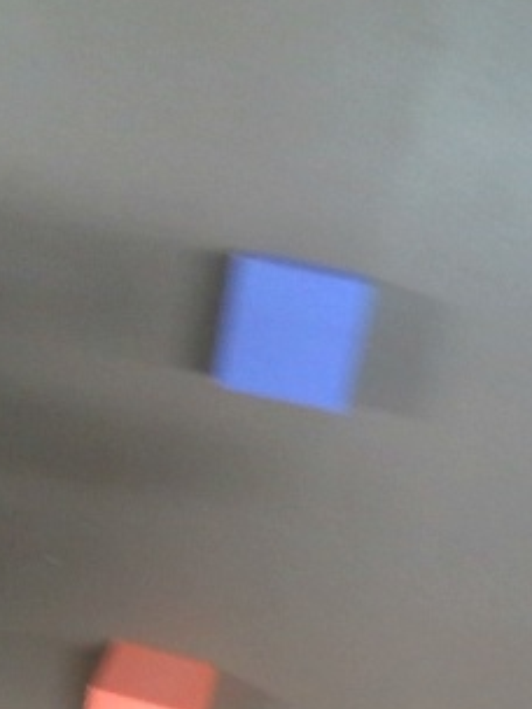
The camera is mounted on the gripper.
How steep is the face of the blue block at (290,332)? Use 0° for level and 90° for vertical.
5 degrees
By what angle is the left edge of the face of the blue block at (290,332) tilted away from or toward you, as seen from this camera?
away by 2 degrees
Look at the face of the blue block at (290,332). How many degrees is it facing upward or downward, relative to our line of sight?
down by 4 degrees
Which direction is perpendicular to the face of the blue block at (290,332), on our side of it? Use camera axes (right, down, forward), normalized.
x=-0.06, y=0.09, z=-0.99
